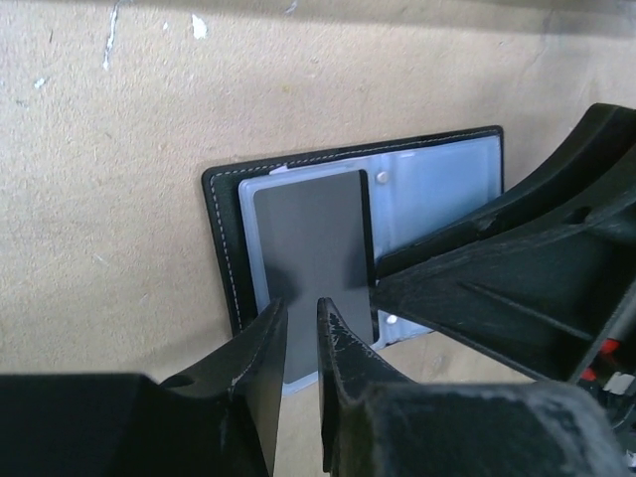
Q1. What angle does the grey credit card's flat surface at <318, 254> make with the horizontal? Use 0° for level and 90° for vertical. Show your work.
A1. Normal (right, down, forward): [0.46, 0.20, -0.86]
Up: [0.44, 0.20, -0.87]
Result: 1°.

